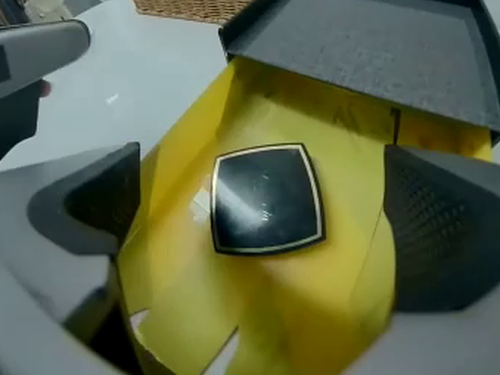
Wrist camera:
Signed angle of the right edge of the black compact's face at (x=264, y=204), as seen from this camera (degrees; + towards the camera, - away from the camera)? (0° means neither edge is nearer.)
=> 8
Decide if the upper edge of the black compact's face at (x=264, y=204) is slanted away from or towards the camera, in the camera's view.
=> away
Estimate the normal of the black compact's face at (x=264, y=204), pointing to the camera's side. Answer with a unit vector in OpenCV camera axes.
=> (-0.19, -0.22, -0.96)
